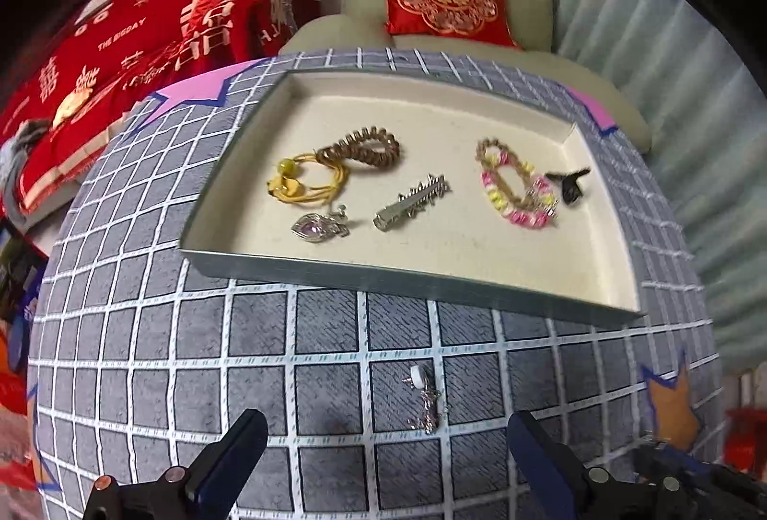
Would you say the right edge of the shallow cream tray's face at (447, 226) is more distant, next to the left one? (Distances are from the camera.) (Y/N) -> Y
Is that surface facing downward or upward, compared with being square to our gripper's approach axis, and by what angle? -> 31 degrees up
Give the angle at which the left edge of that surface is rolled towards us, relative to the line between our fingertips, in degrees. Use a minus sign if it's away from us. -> 4
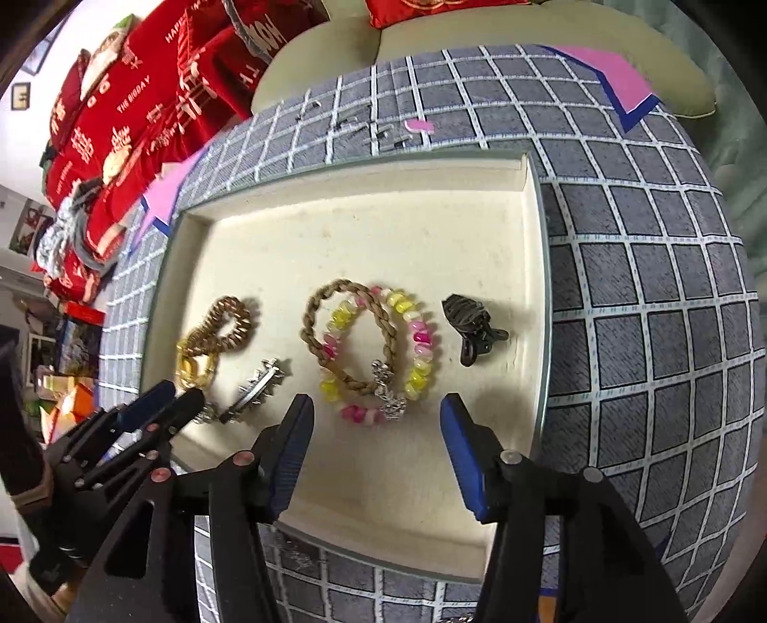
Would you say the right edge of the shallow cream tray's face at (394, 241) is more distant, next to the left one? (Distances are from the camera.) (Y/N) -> N
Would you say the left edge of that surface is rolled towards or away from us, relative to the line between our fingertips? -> Away
